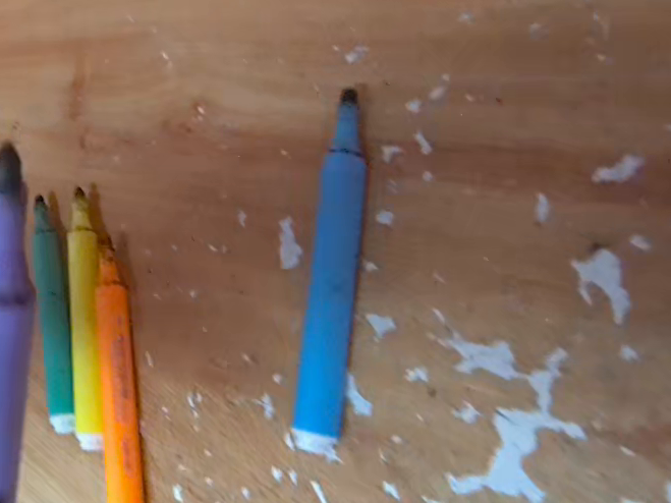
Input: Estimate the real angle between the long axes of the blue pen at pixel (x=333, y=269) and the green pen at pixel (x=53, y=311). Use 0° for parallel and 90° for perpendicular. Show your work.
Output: Ends: upper (x=352, y=90); lower (x=314, y=453)
Axis, lower to upper (right, down, forward): [0.12, -0.98, 0.18]
Other ends: upper (x=42, y=195); lower (x=65, y=434)
Other axis, lower to upper: [-0.28, -0.87, 0.40]
Result: 27°.
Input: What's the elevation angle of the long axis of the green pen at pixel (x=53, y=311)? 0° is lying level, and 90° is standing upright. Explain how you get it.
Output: Ends: upper (x=42, y=195); lower (x=65, y=434)
Axis, lower to upper (right, down, forward): [-0.28, -0.87, 0.40]
Up: [-0.46, -0.20, -0.86]
Result: 2°.
